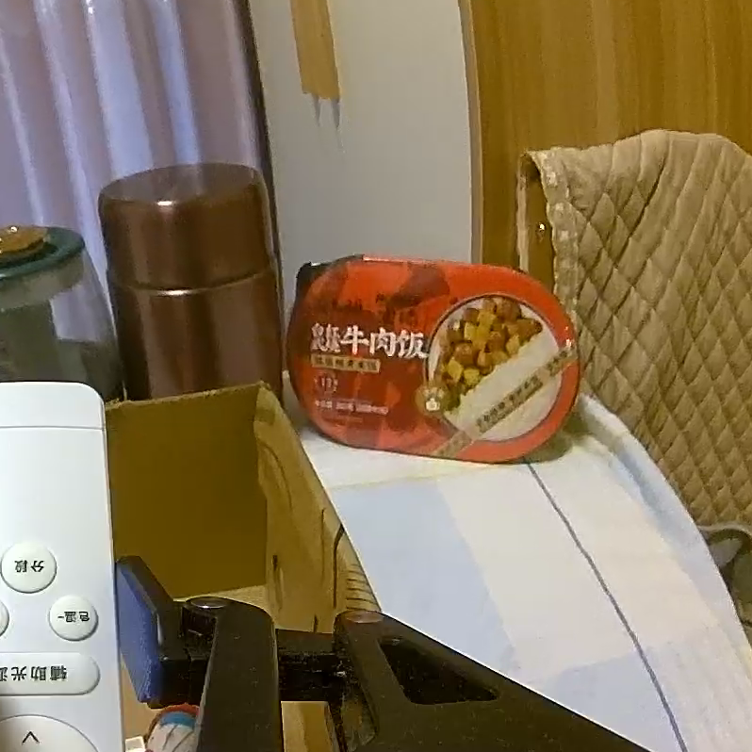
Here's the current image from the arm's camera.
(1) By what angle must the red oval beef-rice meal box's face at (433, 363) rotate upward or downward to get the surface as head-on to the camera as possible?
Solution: Turn it 12° up.
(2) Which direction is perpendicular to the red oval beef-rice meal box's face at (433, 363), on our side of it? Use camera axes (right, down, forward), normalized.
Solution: (-0.12, 0.22, -0.97)
